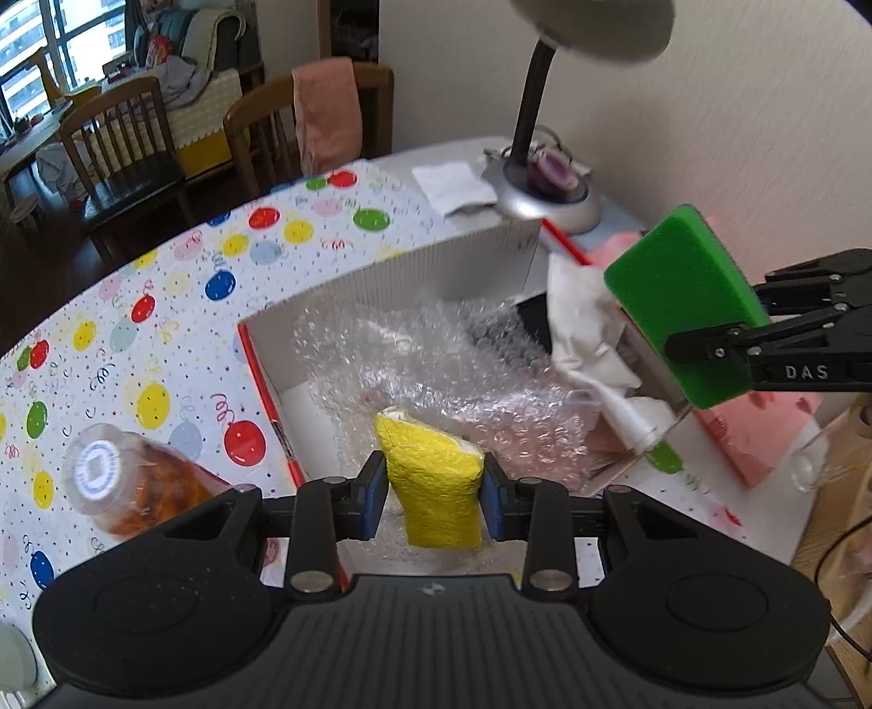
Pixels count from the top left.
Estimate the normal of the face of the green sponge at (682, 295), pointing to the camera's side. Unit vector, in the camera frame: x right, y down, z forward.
(-0.74, 0.32, -0.59)
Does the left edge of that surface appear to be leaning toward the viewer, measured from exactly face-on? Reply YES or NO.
NO
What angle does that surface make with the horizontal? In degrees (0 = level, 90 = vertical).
74°.
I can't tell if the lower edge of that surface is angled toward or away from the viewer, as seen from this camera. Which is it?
Away.
